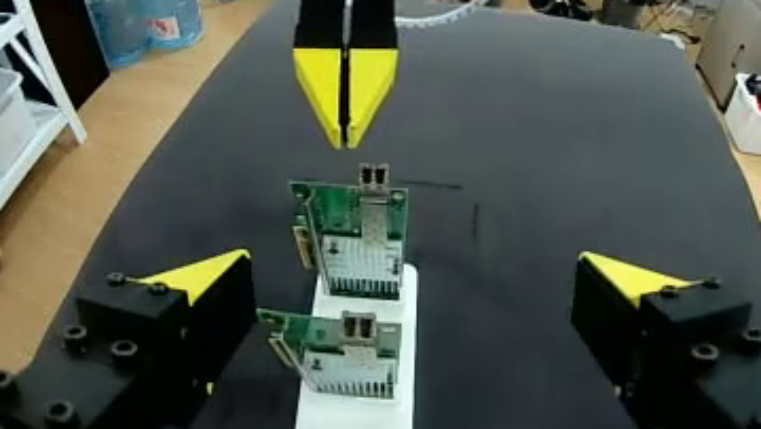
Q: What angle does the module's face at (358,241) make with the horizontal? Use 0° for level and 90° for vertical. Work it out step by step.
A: Normal (right, down, forward): [-0.07, 0.80, -0.59]
Up: [-0.01, -0.58, -0.82]
Result: 89 degrees
